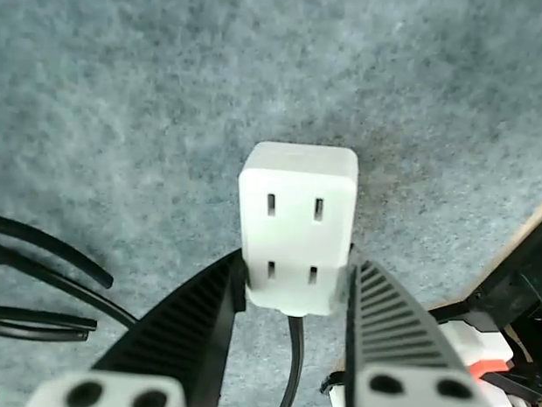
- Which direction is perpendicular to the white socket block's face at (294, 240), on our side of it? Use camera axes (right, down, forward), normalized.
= [-0.21, 0.56, -0.80]
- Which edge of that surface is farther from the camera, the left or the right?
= Left
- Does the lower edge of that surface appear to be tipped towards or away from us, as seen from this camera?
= Away
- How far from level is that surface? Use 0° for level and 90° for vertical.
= 20 degrees
